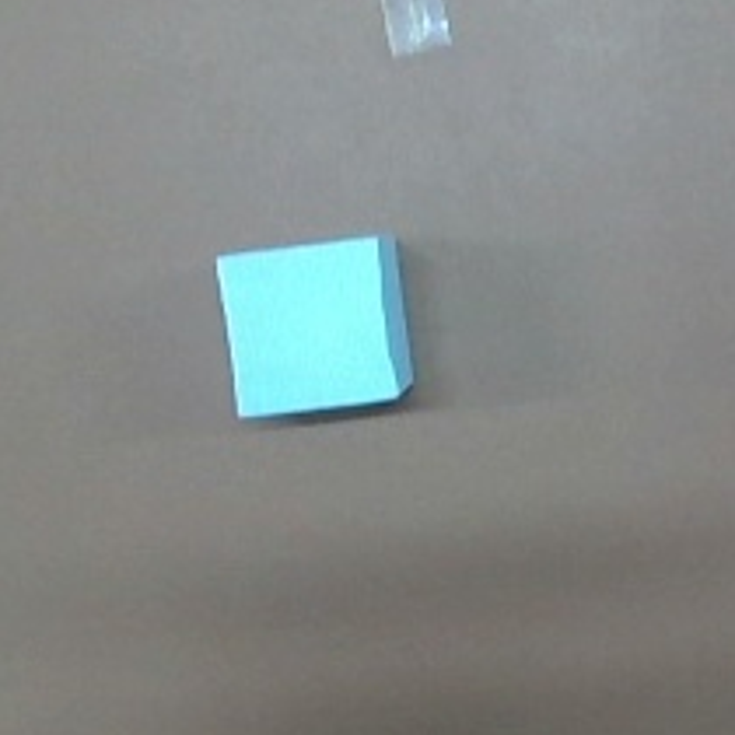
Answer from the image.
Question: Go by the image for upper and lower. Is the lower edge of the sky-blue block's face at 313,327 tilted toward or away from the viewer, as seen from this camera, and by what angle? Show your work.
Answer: Normal (right, down, forward): x=-0.15, y=0.08, z=-0.98
Result: Away from the viewer by 3 degrees

